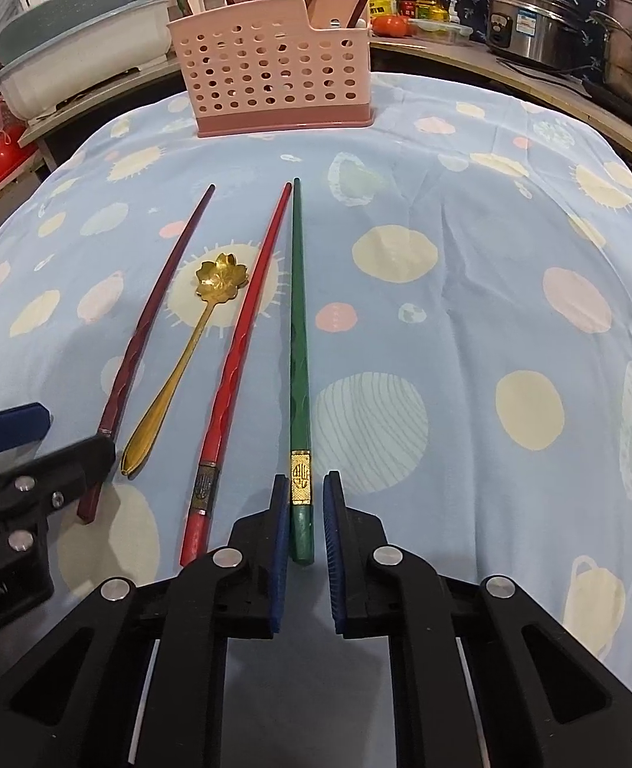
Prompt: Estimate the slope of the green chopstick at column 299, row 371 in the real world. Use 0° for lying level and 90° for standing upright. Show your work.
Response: Ends: upper column 297, row 178; lower column 302, row 565
Axis, lower to upper (right, down, forward): (-0.04, -0.85, 0.53)
Up: (-0.08, -0.50, -0.86)
Result: 1 degree

